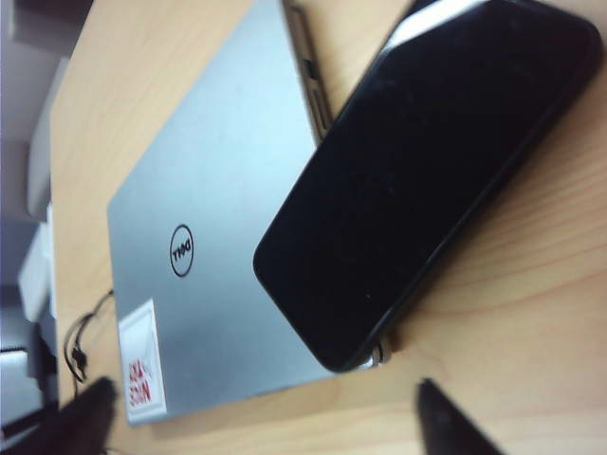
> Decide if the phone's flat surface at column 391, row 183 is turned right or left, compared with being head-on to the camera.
Left
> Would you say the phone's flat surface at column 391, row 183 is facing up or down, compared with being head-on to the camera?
Up
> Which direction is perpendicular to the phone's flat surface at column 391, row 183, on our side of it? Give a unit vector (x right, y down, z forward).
(-0.65, -0.12, -0.75)
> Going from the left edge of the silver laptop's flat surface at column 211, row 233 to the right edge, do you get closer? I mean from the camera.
Yes
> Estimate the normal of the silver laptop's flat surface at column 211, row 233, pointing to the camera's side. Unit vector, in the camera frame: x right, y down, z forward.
(-0.75, -0.05, -0.65)
